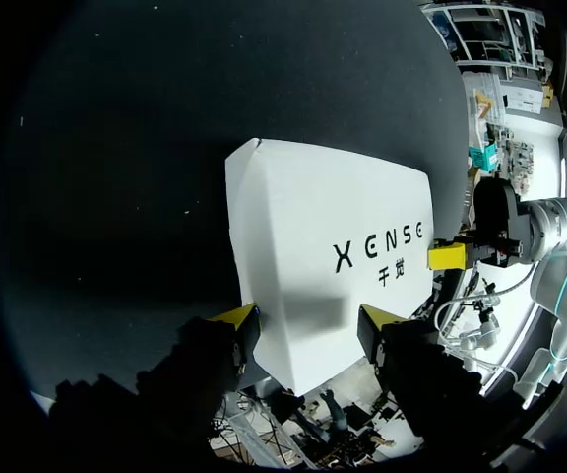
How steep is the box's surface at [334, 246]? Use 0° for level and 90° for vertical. 11 degrees
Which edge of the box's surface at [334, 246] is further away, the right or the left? The right edge
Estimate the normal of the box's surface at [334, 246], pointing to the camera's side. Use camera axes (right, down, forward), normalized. x=0.53, y=0.06, z=-0.85
